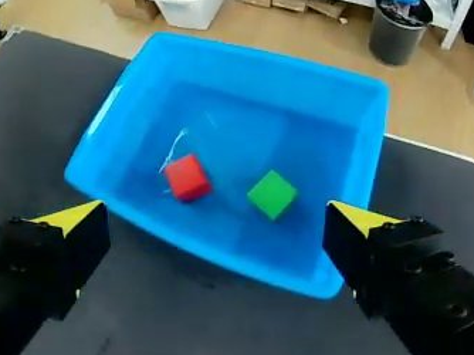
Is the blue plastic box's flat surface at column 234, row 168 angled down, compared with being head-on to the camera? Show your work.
Normal (right, down, forward): [-0.14, -0.29, -0.95]
Result: no
